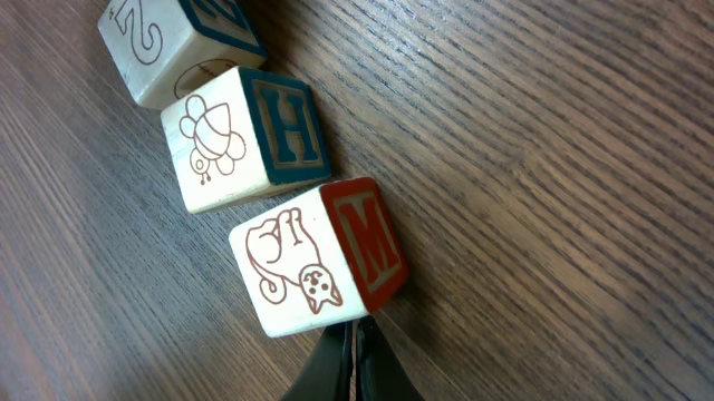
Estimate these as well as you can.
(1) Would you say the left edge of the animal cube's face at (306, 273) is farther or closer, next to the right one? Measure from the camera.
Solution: Farther
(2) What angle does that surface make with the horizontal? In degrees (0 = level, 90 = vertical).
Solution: 5°
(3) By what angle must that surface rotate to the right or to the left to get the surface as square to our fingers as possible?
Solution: Turn it right by 25°
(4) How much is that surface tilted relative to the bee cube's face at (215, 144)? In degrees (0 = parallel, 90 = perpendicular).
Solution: 5°
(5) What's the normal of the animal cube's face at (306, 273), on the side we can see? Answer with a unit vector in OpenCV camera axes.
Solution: [-0.40, 0.06, -0.91]
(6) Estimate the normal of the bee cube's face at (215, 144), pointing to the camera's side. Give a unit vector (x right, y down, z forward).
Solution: [-0.44, 0.13, -0.89]
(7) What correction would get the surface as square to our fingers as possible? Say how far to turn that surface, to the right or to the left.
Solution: Turn it right by 27°
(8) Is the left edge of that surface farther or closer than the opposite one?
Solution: Farther
